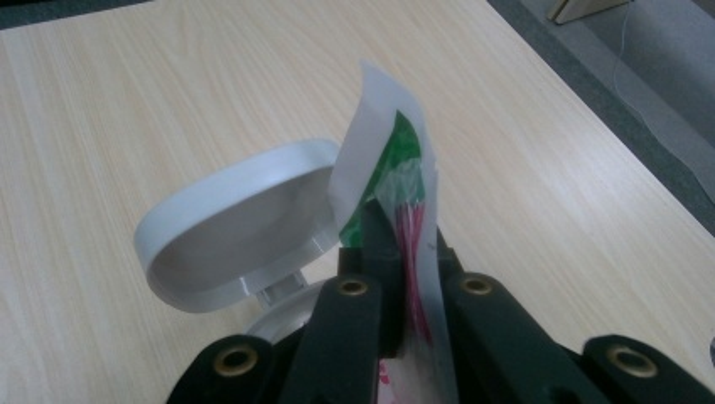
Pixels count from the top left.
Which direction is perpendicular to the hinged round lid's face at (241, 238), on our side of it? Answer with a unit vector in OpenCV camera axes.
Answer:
[0.56, 0.78, -0.30]
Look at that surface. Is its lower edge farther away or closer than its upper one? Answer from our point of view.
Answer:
Farther away.
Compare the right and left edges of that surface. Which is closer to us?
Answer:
Left.
